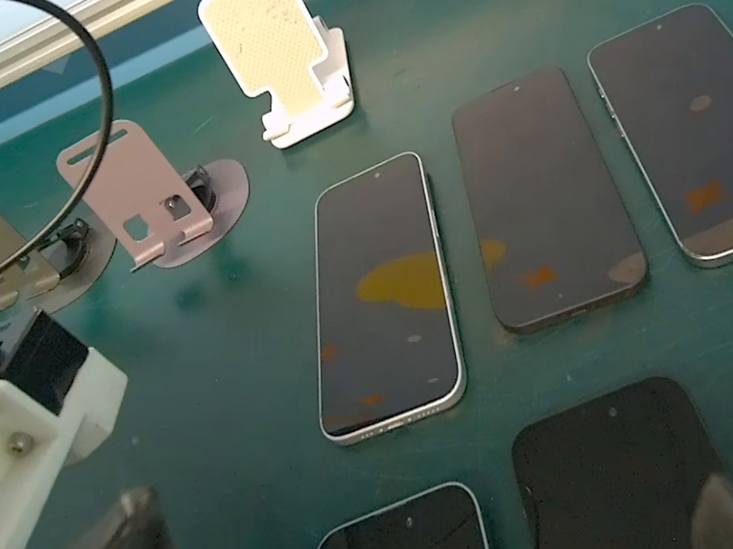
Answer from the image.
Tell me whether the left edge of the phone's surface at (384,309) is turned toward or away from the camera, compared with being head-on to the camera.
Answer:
away
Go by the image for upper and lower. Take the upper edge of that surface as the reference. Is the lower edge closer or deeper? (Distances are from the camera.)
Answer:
closer
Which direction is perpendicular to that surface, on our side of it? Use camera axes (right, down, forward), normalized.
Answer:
[-0.44, -0.52, -0.74]
